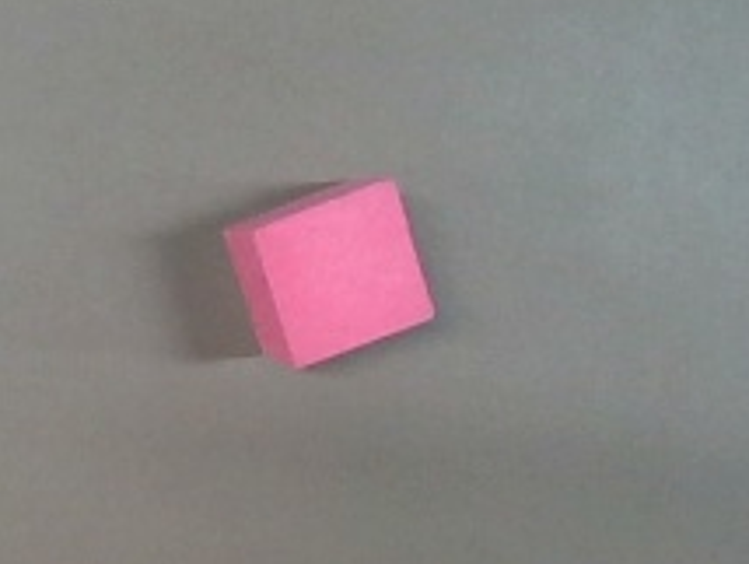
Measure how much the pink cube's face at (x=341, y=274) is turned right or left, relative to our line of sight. 15 degrees right
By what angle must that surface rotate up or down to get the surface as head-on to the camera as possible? turn it 1 degree up
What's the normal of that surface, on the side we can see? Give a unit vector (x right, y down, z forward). (0.28, 0.02, -0.96)
